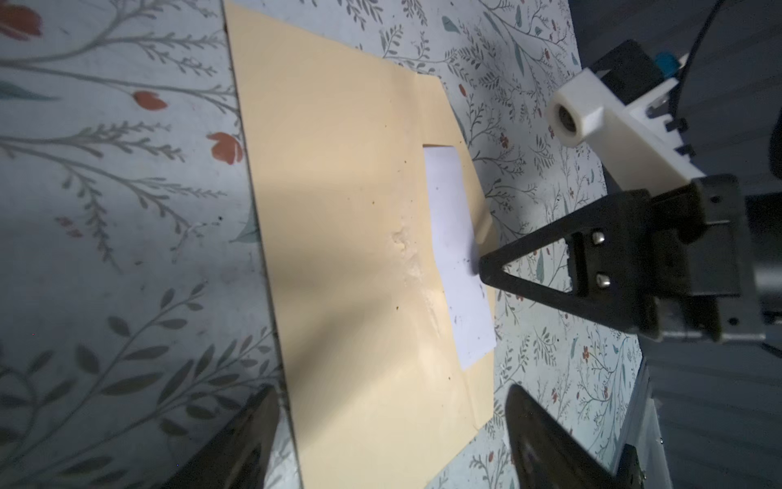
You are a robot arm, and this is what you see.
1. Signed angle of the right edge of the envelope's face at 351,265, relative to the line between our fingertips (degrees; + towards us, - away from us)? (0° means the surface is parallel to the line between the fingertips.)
-38
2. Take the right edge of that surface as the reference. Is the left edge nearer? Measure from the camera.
yes
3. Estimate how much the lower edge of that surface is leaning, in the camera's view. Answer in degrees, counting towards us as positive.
5
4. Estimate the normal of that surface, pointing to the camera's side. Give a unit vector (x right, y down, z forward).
[0.63, -0.12, -0.77]
